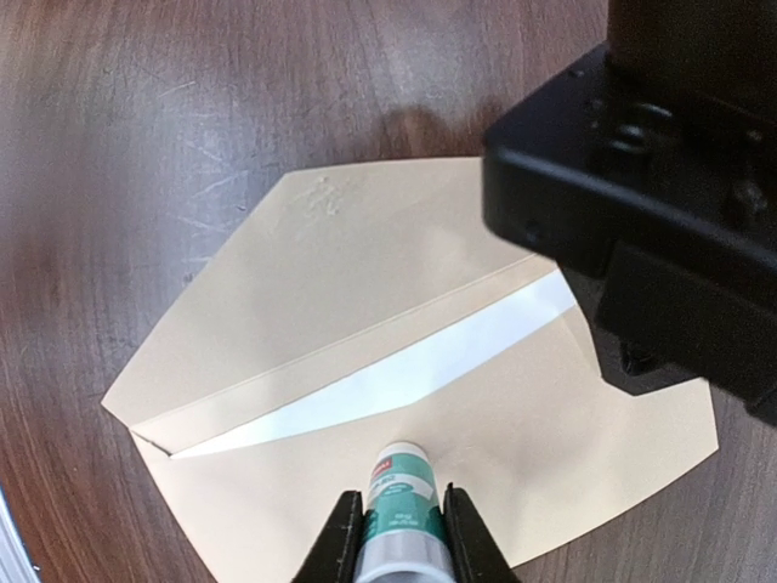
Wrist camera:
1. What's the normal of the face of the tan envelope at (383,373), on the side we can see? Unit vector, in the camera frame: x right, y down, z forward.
x=-0.04, y=0.04, z=-1.00
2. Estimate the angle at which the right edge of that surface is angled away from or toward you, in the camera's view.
toward me by 3°
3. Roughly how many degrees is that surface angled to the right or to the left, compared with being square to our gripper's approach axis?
to the left by 1°
